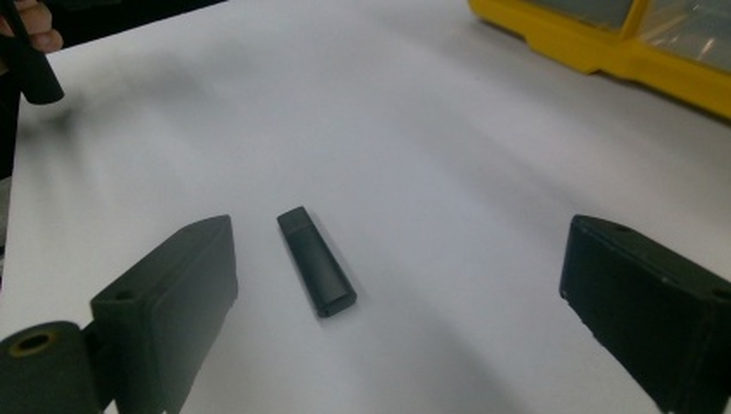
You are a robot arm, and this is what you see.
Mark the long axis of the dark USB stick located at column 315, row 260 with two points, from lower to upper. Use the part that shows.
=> column 340, row 310 and column 289, row 211
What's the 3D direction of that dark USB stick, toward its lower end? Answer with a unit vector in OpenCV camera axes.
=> [0.45, 0.62, -0.64]
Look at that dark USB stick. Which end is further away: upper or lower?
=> upper
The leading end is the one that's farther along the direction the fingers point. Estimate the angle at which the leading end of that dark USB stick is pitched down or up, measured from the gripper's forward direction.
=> 26 degrees up
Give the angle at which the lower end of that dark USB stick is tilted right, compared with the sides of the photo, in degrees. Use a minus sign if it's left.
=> 27
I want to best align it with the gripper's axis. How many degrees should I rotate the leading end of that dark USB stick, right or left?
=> turn it 29 degrees right
